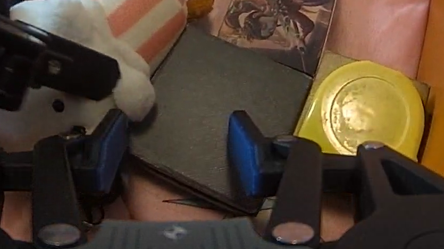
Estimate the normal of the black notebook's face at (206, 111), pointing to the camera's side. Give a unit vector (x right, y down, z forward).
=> x=0.12, y=-0.22, z=-0.97
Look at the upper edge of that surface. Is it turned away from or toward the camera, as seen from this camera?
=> Away
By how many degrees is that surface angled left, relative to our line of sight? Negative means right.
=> -5
